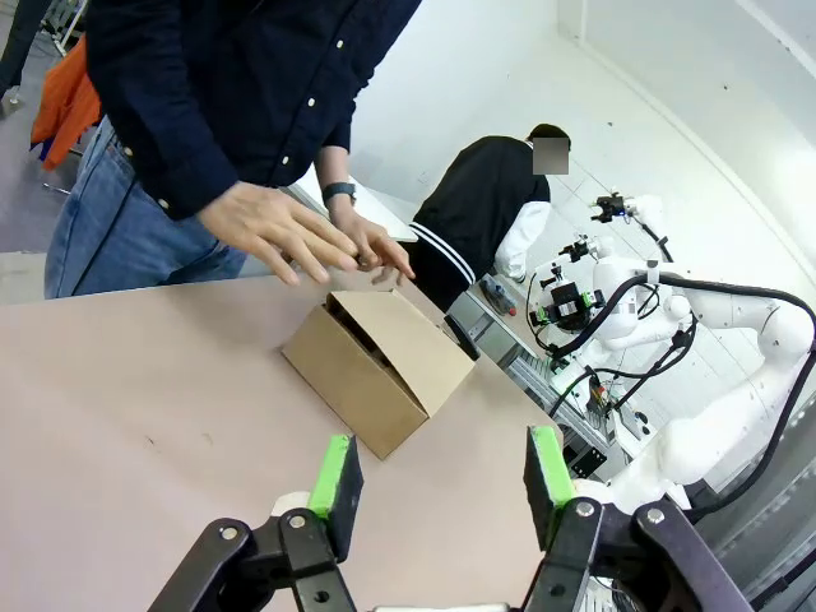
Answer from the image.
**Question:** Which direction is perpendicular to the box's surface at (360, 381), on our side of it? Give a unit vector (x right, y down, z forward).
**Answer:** [-0.27, 0.10, -0.96]

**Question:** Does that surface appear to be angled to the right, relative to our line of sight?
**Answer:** no

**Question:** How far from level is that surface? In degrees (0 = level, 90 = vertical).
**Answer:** 87 deg

